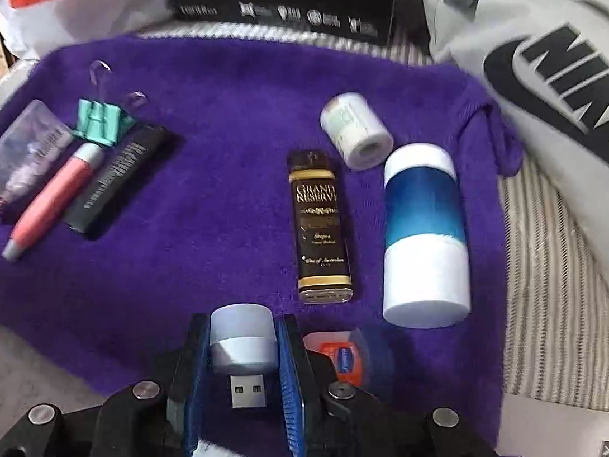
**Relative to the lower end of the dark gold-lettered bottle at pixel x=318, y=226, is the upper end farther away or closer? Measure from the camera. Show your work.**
Ends: upper x=306, y=148; lower x=327, y=304
Axis, lower to upper (right, down, forward): x=-0.10, y=-0.86, z=0.50
Result: farther away

